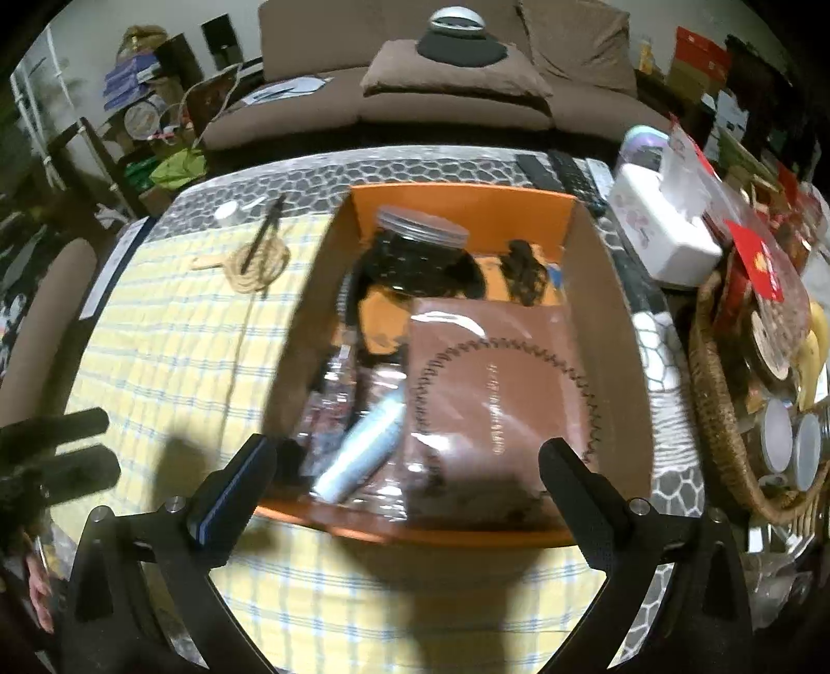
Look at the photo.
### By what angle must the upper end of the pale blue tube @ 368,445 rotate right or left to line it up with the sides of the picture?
Turn it 35° left

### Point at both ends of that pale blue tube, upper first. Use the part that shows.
411,383 and 324,506

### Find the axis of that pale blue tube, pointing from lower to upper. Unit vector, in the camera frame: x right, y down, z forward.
[0.54, -0.76, 0.35]

